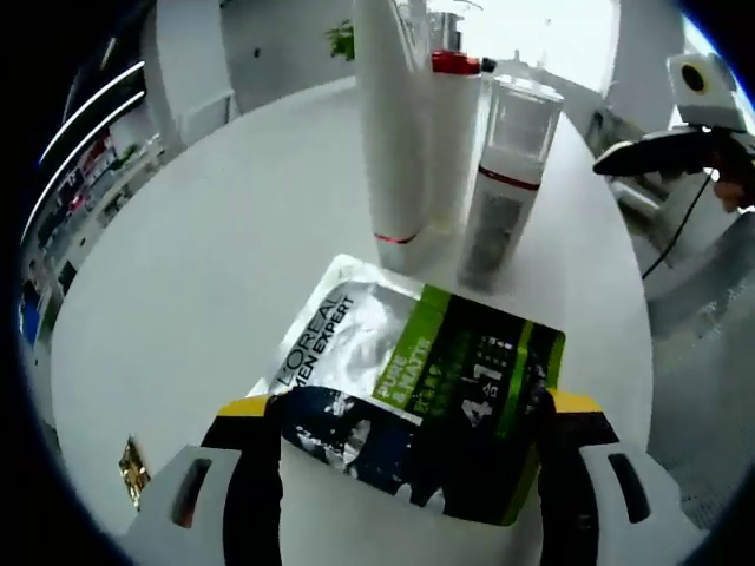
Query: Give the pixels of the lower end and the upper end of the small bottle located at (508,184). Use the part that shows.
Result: (475,287) and (530,80)
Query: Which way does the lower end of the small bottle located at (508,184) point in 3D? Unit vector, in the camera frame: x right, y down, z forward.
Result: [0.08, 0.62, 0.78]
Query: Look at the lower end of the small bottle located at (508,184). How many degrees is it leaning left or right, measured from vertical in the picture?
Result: left by 15°
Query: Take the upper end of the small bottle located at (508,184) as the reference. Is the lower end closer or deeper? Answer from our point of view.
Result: deeper
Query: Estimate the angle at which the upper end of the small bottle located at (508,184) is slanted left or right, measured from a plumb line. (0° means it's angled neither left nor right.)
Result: 0°
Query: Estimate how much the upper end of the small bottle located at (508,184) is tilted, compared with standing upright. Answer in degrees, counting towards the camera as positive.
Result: -2
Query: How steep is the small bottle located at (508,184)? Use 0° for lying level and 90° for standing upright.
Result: 88°
